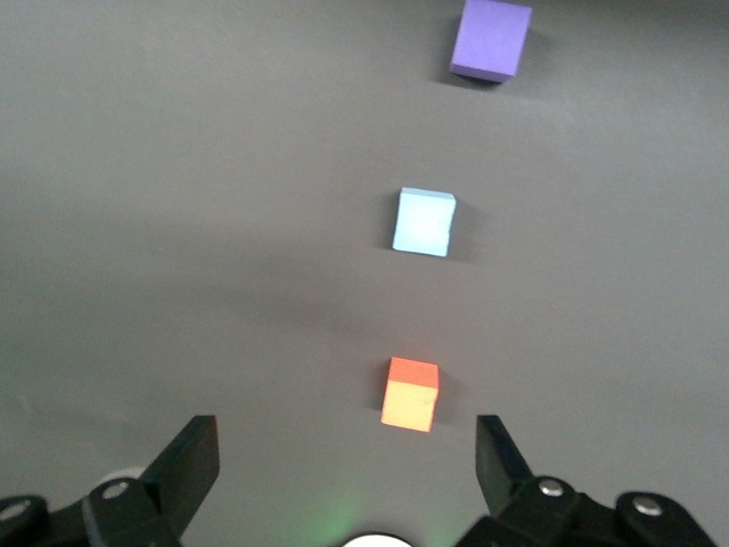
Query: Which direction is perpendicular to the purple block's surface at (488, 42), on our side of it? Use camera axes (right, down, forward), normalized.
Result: x=-0.22, y=0.29, z=-0.93
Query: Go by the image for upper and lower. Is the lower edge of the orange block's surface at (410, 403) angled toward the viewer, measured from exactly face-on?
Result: no
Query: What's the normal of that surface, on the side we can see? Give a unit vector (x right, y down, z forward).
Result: x=-0.11, y=0.26, z=-0.96
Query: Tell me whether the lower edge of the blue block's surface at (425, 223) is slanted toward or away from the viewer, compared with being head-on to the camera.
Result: away
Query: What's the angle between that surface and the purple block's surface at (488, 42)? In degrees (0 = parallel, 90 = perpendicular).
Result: 8°
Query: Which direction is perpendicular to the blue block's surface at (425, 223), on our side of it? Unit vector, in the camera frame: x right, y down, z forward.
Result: x=-0.09, y=0.26, z=-0.96
